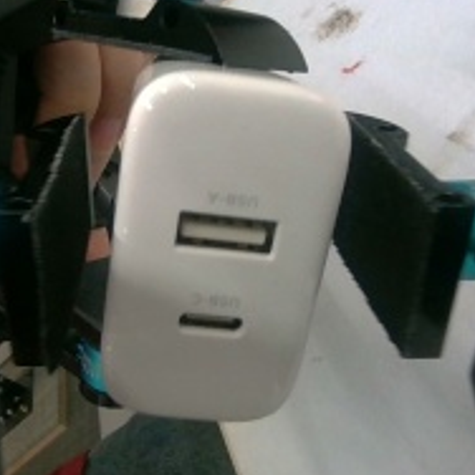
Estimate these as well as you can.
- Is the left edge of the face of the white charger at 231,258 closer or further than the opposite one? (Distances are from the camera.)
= closer
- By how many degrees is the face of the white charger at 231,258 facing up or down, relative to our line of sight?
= 23 deg down
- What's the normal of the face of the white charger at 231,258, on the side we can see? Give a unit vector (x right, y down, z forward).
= [0.14, 0.35, -0.93]
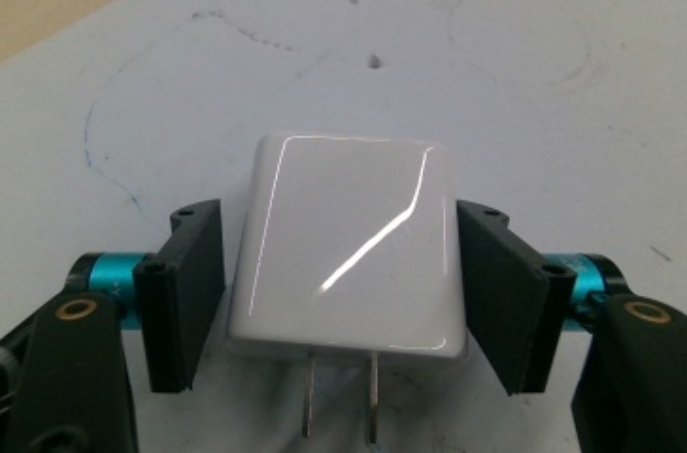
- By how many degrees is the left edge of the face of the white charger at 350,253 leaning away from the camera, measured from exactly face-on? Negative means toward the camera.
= -8
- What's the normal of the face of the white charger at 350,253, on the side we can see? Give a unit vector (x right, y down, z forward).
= [0.11, -0.40, -0.91]
